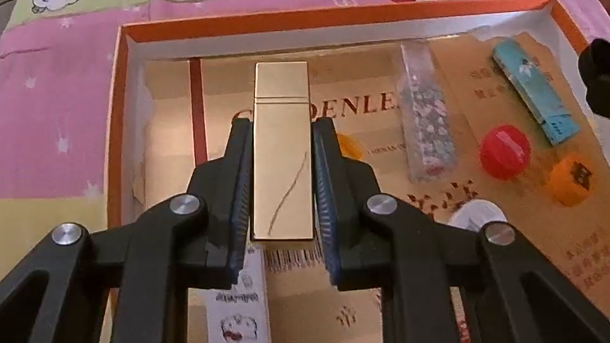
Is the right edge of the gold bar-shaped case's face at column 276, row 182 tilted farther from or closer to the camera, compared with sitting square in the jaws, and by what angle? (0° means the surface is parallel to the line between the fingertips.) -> farther from the camera by 3°
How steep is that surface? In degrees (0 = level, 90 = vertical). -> 13°
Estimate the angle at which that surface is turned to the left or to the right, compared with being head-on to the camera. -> to the right by 3°
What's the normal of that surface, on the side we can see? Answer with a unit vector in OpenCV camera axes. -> [0.12, -0.16, -0.98]
